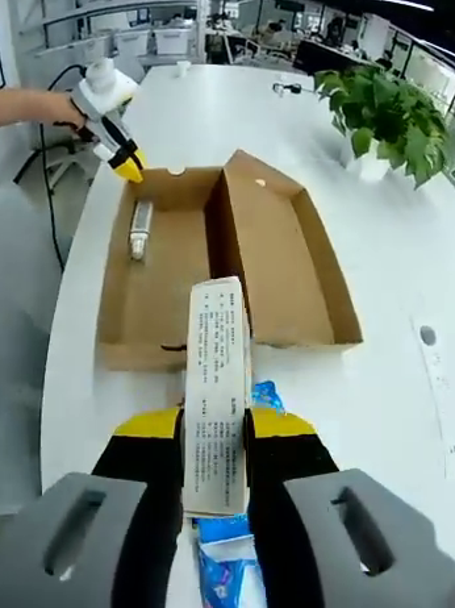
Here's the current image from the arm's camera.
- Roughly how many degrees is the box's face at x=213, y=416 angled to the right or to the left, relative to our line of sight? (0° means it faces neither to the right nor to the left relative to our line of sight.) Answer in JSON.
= {"direction": "left", "degrees": 14}
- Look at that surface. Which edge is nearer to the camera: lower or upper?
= Lower
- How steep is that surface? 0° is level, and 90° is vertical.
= 17°
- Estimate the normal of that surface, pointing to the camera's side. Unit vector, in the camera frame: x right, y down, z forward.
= (-0.20, -0.52, -0.83)
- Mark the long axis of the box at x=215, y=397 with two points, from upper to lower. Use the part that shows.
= x=220, y=276 and x=209, y=516
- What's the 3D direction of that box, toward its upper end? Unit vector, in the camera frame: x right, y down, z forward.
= (0.02, -0.85, 0.52)
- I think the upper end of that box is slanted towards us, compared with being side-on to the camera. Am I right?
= No
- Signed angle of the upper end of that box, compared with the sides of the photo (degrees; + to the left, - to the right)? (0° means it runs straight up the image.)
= -3
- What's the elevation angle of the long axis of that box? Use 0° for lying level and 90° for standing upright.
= 2°
